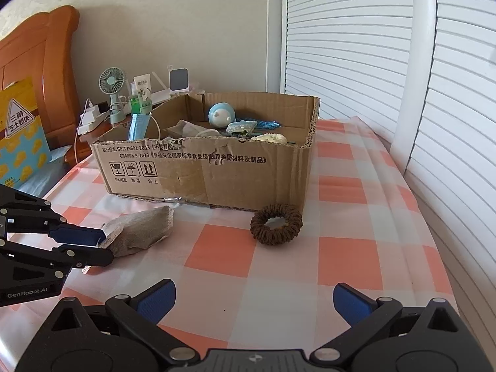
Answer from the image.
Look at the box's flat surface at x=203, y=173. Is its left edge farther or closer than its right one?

farther

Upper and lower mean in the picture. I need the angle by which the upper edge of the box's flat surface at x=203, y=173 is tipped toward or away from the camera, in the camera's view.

33° toward

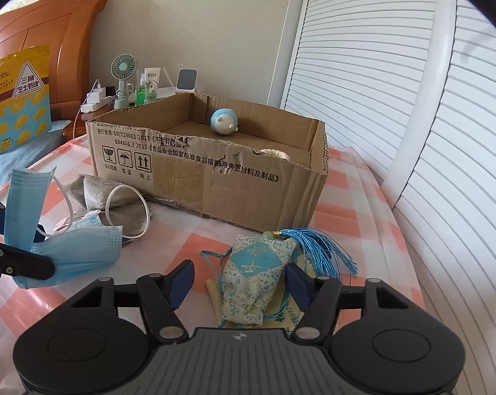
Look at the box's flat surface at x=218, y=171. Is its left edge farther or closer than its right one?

farther

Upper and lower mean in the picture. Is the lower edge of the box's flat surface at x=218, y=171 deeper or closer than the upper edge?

deeper

